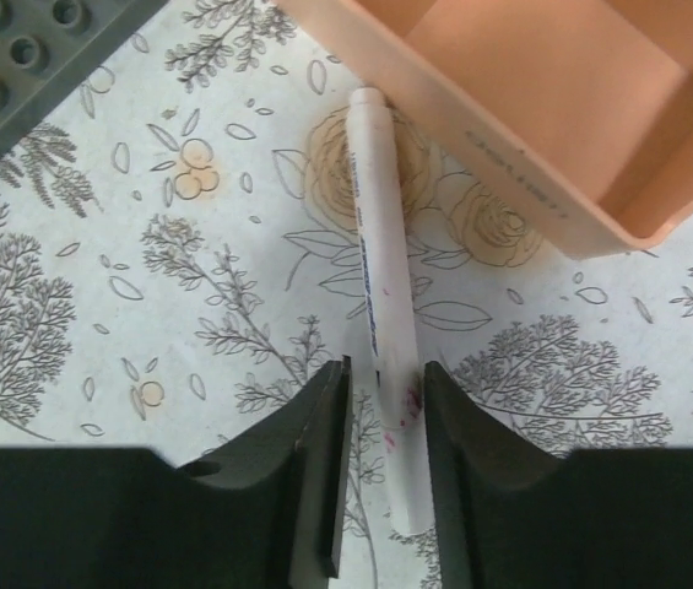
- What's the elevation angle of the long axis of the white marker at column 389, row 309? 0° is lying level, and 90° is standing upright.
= 2 deg
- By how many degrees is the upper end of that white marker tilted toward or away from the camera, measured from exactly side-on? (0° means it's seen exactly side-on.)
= 4 deg toward
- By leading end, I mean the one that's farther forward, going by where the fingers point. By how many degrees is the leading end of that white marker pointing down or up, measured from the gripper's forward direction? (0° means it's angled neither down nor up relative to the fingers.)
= 42 deg up
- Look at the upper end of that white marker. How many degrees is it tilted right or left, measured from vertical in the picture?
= 7 deg left
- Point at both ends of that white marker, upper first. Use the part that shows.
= column 363, row 88 and column 417, row 534
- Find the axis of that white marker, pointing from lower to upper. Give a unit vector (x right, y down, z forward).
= x=-0.12, y=-0.99, z=-0.02
